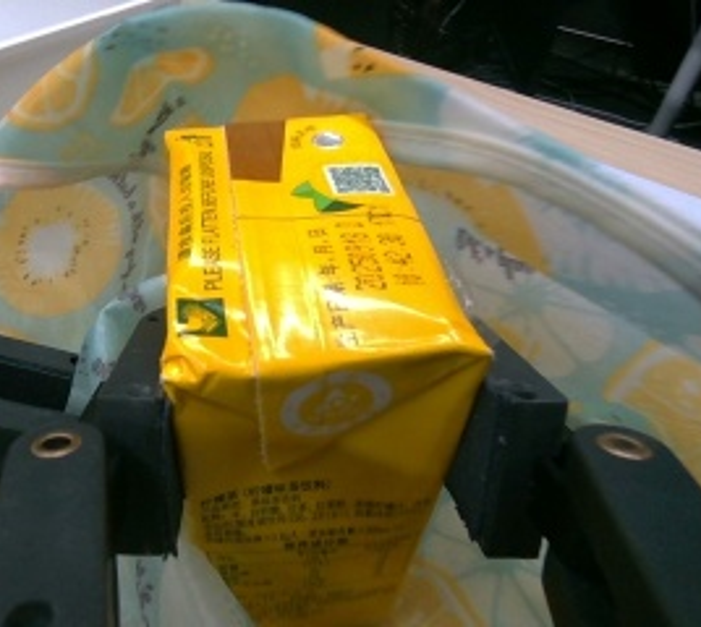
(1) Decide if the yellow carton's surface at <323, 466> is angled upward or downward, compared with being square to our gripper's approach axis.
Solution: down
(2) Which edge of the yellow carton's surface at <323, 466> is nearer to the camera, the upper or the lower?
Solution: upper
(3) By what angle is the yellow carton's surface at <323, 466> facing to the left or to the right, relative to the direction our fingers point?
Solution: 5° right
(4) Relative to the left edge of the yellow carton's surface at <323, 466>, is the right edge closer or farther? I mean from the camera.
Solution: farther
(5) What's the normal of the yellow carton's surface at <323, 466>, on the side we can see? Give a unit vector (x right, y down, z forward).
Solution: x=0.22, y=0.56, z=-0.80
